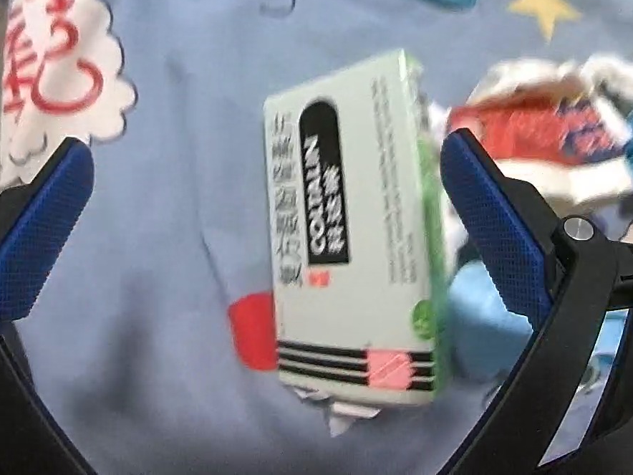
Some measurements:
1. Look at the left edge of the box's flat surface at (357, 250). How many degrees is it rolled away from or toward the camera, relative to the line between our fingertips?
46° away
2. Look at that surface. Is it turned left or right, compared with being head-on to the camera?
left
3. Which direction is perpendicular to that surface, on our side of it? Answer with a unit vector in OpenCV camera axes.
(-0.63, 0.02, -0.78)
